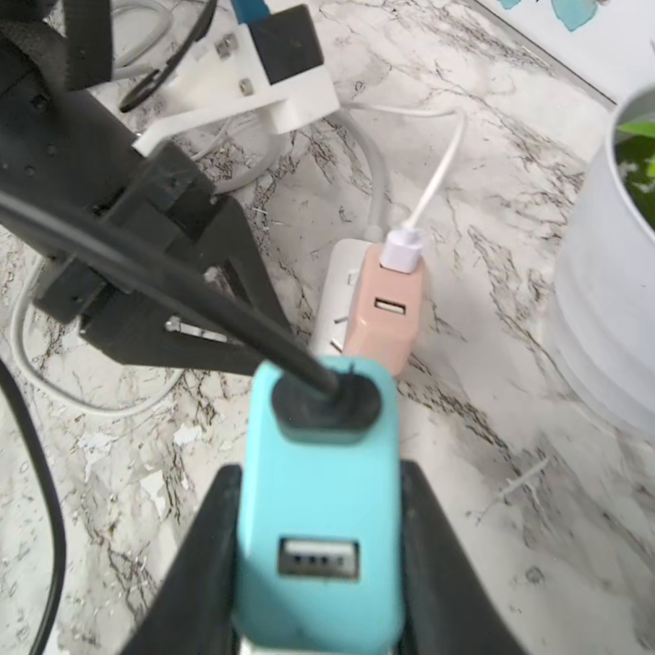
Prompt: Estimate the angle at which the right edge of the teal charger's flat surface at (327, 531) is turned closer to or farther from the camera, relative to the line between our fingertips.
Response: 1° farther

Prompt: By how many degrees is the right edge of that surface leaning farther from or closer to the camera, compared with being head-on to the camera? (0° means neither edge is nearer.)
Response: 4° farther

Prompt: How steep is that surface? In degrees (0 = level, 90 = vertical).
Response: 14°

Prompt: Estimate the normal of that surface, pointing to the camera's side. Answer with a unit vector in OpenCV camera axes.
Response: x=0.07, y=-0.24, z=-0.97

